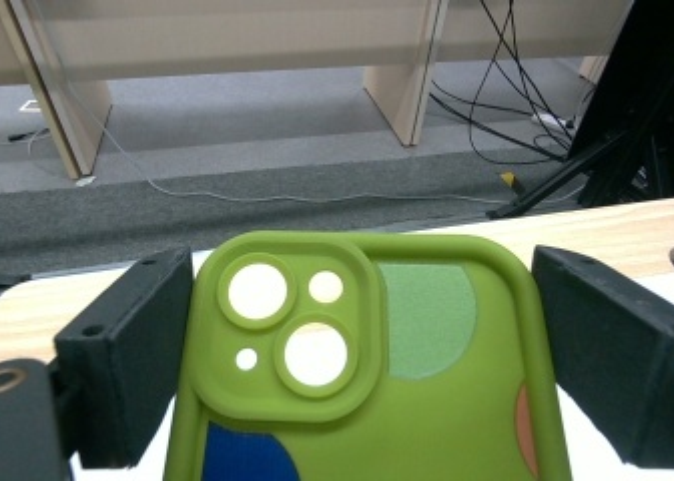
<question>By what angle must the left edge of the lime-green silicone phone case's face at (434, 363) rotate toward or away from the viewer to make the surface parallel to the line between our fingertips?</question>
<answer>Turn it 1° away from the viewer.</answer>
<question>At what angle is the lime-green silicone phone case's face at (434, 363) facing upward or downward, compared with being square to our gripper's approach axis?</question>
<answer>33° upward.</answer>
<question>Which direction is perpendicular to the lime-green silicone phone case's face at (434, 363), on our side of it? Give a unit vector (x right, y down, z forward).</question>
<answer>[0.04, -0.26, -0.96]</answer>
